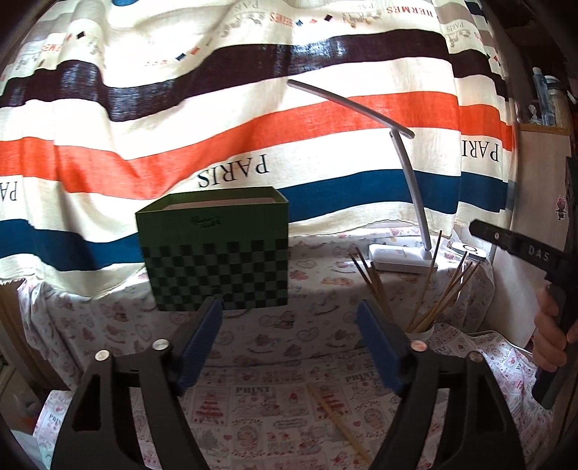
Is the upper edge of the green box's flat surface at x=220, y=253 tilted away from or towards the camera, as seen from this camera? Towards the camera
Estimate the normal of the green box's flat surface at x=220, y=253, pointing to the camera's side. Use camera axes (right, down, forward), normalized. (0.19, 0.33, -0.92)
